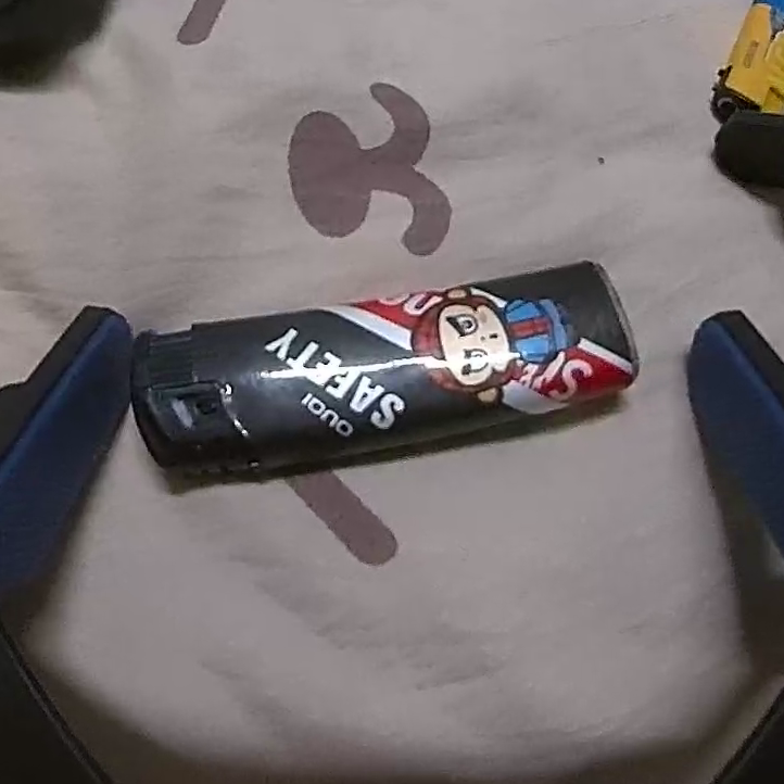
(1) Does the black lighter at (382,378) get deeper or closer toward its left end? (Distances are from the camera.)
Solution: Closer
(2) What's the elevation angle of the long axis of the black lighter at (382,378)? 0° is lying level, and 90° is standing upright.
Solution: 1 degree
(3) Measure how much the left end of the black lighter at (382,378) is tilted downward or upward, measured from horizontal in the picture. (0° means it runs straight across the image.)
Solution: 10 degrees down
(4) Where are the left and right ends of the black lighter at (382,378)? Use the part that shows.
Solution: (132,412) and (629,322)
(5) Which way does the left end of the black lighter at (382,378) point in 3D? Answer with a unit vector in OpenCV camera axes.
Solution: [-0.97, 0.19, -0.14]
